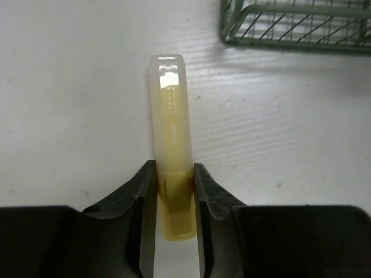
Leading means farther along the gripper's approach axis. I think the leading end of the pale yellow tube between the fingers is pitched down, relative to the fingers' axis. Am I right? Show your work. Ends: upper (166, 54); lower (181, 240)
Axis, lower to upper (right, down, forward): x=-0.08, y=-1.00, z=0.04
Fingers: x=0.00, y=-0.77, z=0.64
Result: No.
